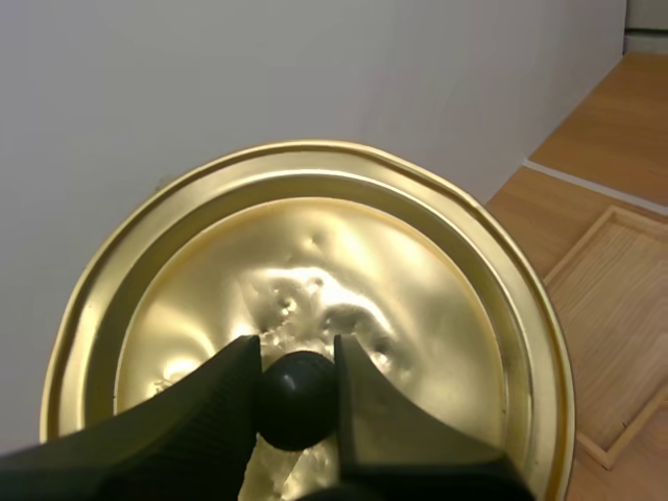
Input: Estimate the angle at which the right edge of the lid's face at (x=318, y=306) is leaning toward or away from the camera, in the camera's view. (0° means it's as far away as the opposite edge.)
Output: 4° toward
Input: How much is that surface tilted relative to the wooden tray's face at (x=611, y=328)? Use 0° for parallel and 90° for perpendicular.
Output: 36°
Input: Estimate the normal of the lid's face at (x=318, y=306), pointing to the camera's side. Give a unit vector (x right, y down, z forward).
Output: [-0.04, -0.14, -0.99]
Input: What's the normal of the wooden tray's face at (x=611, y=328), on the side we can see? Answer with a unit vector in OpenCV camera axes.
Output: [-0.44, -0.53, -0.72]
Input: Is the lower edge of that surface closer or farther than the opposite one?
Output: Closer
